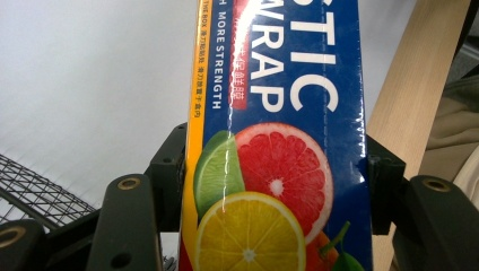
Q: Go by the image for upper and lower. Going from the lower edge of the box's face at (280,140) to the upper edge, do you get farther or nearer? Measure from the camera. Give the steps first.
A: Normal (right, down, forward): x=0.00, y=-0.21, z=-0.98
Result: farther
